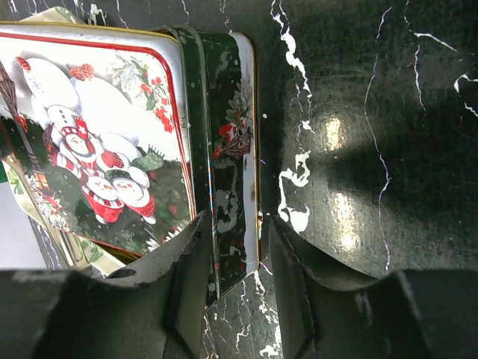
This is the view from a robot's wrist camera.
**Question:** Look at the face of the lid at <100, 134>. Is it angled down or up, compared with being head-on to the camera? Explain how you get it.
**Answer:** Normal (right, down, forward): [-0.48, 0.45, -0.75]
Result: down

